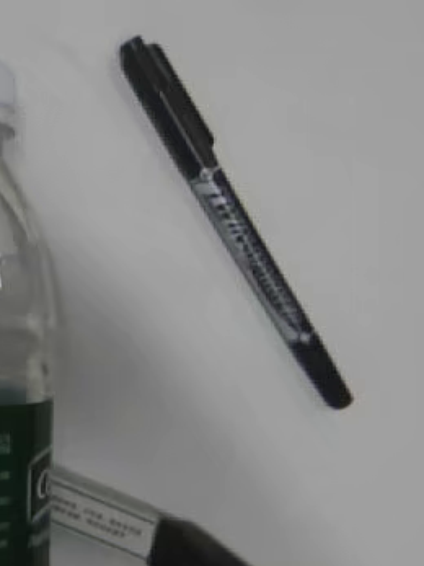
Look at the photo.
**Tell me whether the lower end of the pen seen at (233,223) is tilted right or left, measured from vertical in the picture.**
right

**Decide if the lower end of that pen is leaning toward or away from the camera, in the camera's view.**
away

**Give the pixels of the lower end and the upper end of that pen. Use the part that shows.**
(341,408) and (128,41)

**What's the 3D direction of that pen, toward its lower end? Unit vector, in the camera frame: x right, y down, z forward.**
[0.48, 0.86, 0.18]

